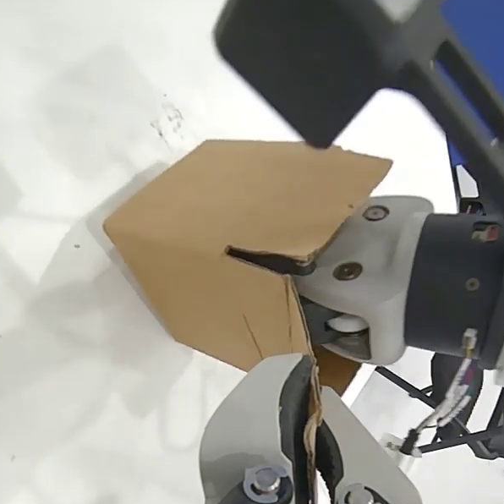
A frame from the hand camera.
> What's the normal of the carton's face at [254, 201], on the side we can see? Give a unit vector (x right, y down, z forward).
(-0.30, -0.77, -0.56)
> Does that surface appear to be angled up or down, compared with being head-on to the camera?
Up
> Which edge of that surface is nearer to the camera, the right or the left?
The right edge
